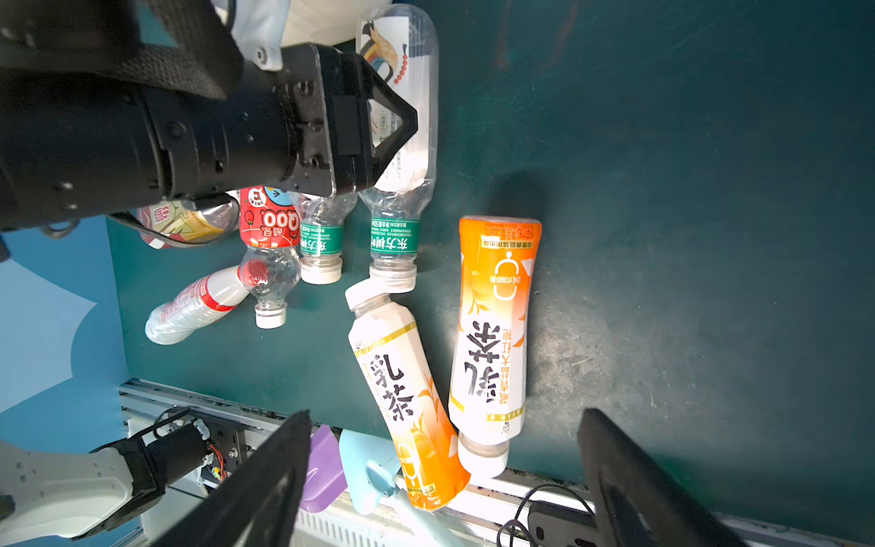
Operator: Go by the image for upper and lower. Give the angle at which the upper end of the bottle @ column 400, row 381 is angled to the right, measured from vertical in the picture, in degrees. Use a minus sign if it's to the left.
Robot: -21
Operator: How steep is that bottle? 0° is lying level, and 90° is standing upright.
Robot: 1°.
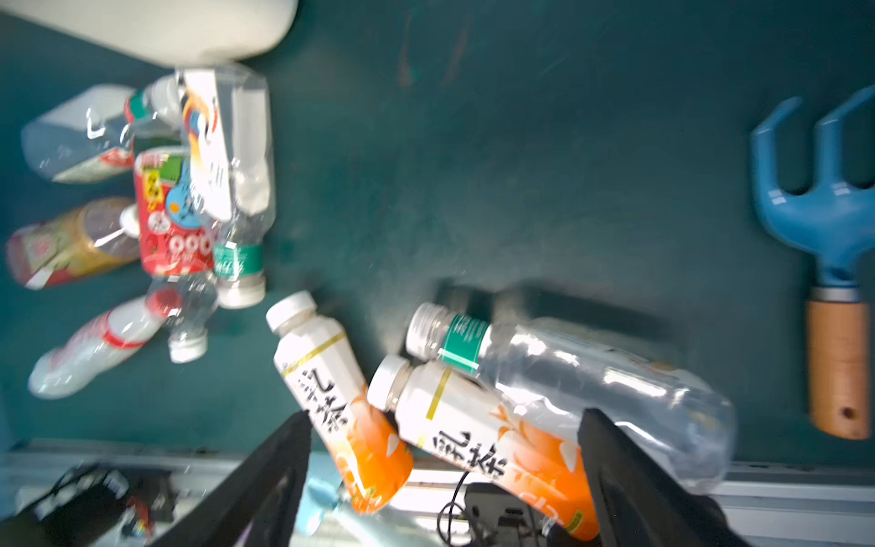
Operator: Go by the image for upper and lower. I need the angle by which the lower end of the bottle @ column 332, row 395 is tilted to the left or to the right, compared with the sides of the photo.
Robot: To the right by 28°.
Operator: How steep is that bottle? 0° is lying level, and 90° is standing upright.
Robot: 0°.
